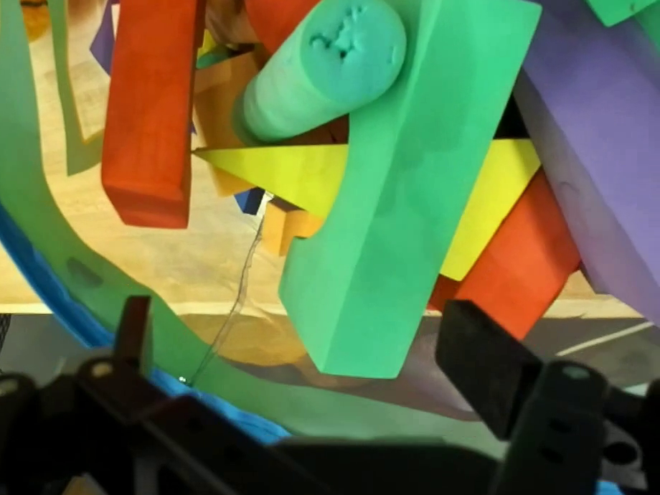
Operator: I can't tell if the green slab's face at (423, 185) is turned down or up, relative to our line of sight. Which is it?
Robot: Down
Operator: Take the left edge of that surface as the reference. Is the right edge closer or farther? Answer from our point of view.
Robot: Farther
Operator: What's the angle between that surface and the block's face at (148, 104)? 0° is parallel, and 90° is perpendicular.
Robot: 33°
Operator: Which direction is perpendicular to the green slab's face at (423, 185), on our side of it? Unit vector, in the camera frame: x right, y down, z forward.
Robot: x=0.29, y=0.36, z=-0.89
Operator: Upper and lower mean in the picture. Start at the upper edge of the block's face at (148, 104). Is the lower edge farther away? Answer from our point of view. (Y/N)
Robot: N
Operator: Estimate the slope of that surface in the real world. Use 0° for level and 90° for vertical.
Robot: 49°
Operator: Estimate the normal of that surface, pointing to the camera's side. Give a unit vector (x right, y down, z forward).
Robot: x=0.24, y=-0.21, z=-0.95
